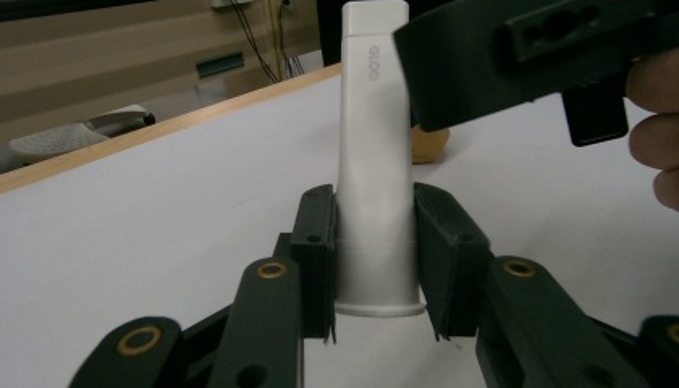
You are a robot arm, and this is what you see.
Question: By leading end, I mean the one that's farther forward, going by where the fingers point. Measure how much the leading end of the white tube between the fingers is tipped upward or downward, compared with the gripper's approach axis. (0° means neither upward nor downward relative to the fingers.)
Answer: up by 61°

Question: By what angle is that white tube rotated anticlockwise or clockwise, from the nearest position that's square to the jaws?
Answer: anticlockwise by 1°

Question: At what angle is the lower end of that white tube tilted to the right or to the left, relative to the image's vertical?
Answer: right by 2°

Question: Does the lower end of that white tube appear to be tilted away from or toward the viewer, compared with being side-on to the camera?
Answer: toward

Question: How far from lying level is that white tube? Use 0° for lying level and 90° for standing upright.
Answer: 42°

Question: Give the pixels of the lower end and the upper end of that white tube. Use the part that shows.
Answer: (381, 316) and (369, 0)

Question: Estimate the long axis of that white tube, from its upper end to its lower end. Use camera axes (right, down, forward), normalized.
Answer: x=0.02, y=0.98, z=-0.20

